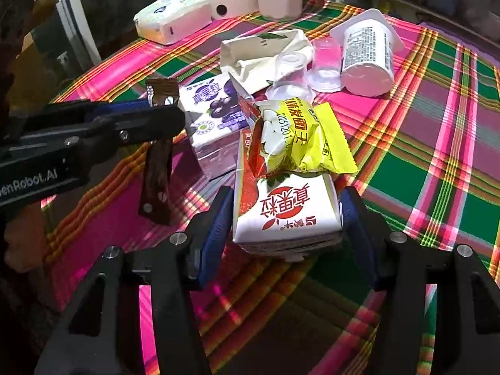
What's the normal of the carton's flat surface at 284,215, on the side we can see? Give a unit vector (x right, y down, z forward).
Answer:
[-0.30, -0.45, -0.84]
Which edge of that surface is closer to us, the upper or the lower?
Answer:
lower
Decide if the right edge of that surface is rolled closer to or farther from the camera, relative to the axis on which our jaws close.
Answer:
closer
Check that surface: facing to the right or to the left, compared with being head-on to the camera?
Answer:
left
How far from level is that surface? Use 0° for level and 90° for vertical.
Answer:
8 degrees
